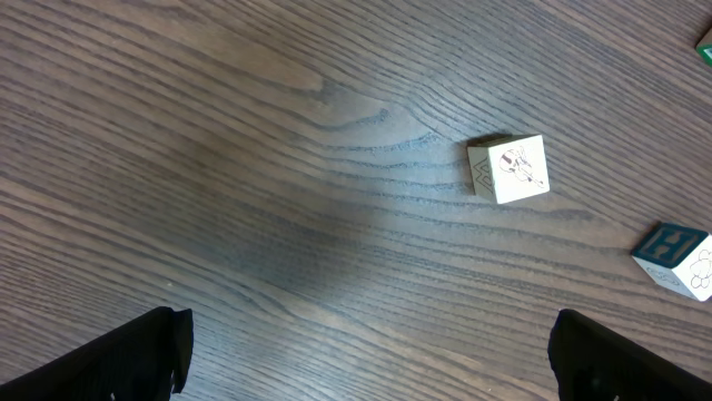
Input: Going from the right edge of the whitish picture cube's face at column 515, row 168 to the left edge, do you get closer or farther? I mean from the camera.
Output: closer
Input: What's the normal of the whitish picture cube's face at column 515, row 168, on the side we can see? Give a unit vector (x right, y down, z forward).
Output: (0.07, 0.14, -0.99)
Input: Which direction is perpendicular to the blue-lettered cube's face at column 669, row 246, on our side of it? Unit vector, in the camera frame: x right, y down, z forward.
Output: (-0.69, -0.69, -0.23)
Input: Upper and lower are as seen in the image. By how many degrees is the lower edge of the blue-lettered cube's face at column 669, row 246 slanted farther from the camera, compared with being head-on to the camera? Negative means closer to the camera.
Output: -43
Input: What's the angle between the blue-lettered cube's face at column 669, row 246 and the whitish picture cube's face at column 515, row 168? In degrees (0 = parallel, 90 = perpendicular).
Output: 85°
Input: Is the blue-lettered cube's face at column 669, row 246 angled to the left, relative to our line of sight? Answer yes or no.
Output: yes
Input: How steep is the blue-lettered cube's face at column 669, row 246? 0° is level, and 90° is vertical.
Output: 86°
